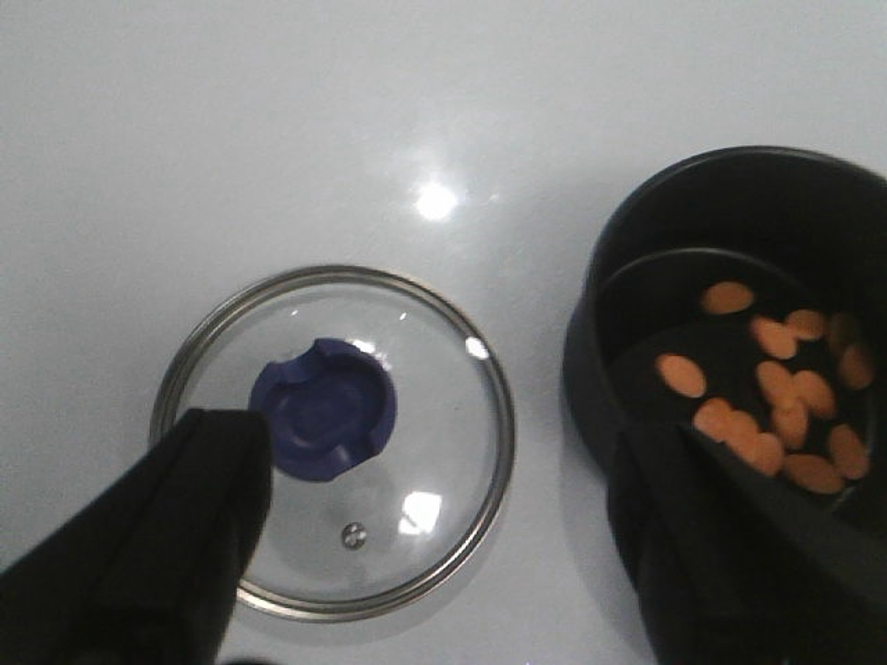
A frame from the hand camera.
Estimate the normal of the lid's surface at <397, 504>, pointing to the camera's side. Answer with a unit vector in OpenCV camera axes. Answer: (0.01, -0.29, -0.96)
